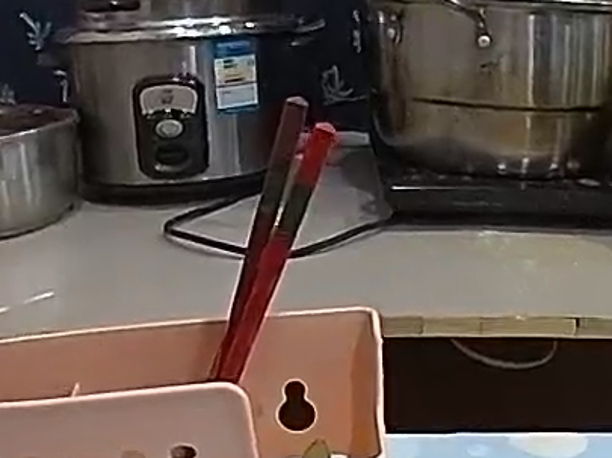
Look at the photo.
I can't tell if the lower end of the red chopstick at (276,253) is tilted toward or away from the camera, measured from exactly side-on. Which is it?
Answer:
away
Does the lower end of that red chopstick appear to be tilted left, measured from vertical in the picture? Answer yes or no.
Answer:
yes
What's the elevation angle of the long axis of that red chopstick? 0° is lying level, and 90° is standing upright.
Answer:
66 degrees
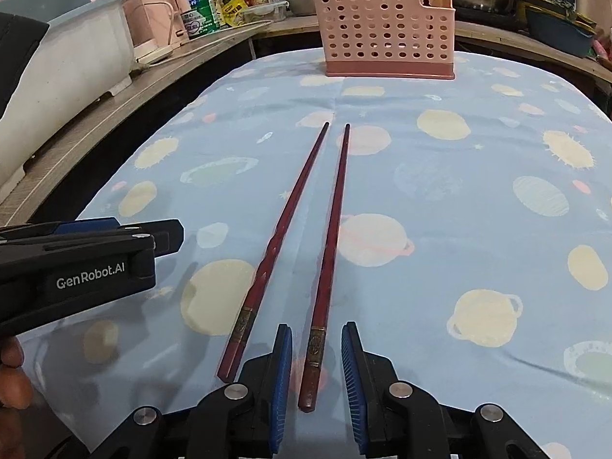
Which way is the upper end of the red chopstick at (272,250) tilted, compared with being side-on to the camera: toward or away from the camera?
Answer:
away
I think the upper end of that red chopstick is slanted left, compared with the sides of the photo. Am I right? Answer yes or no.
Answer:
no
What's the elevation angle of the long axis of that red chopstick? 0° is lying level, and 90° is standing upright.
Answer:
1 degree
